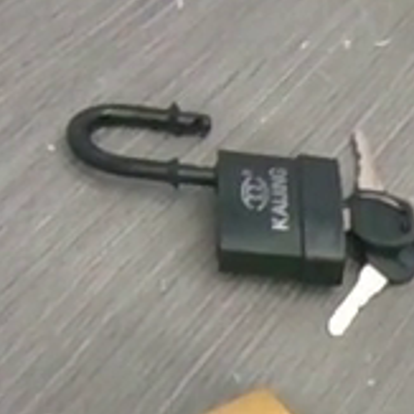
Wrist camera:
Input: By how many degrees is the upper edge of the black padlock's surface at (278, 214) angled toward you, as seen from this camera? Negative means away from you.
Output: -35
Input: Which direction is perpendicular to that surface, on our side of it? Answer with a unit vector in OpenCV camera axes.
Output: x=-0.03, y=-0.57, z=-0.82
